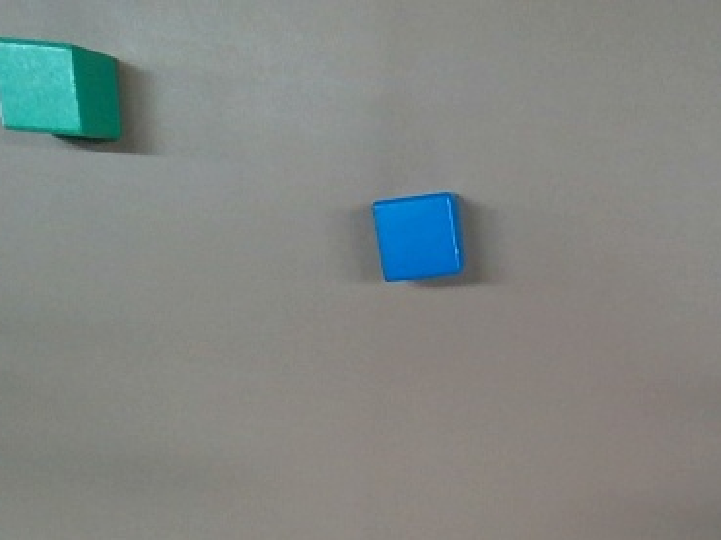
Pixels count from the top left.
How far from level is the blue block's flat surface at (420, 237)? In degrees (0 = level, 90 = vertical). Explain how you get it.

Normal (right, down, forward): [-0.24, 0.14, -0.96]
Up: [-0.19, 0.09, -0.98]
Result: 4°

